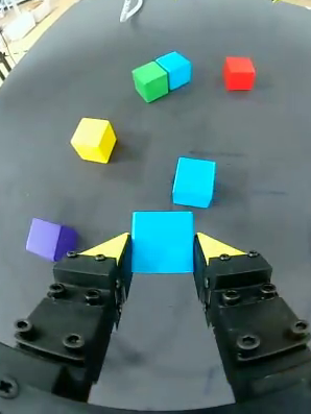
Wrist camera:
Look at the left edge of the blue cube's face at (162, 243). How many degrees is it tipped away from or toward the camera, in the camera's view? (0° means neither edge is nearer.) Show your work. Normal (right, down, forward): x=-0.06, y=-0.21, z=-0.98
Result: away from the camera by 2°
